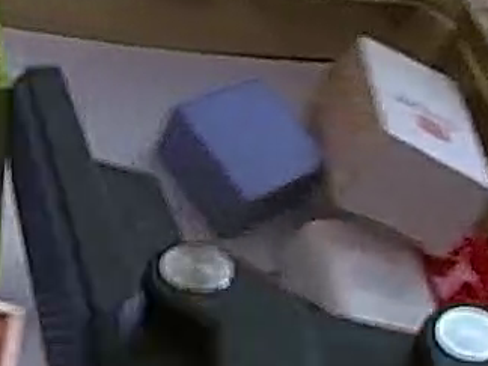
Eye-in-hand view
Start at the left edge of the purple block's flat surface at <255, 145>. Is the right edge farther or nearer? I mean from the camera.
Farther.
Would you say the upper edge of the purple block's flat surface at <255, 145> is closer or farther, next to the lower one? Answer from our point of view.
Farther.
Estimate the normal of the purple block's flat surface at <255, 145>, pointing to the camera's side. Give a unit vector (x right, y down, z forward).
[0.39, -0.58, -0.72]
